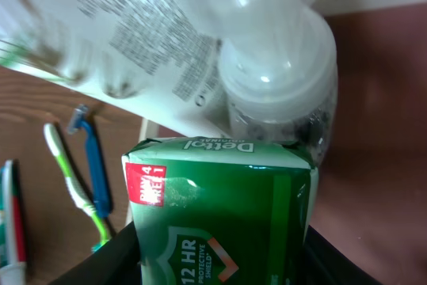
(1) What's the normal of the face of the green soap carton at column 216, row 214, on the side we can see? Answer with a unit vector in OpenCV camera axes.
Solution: [-0.13, 0.19, -0.97]
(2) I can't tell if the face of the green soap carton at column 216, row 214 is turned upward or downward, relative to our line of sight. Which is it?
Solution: down
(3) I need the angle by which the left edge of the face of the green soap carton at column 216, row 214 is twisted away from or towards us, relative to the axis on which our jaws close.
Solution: away by 6°
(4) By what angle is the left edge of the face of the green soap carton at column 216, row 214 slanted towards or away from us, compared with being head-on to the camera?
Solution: away by 8°
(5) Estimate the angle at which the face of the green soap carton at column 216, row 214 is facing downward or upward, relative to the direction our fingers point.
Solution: up by 14°
